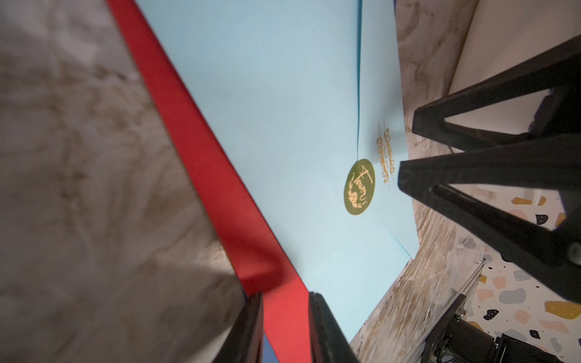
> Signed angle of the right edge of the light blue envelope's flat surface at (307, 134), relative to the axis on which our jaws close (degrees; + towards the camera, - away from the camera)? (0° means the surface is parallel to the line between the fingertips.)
-36
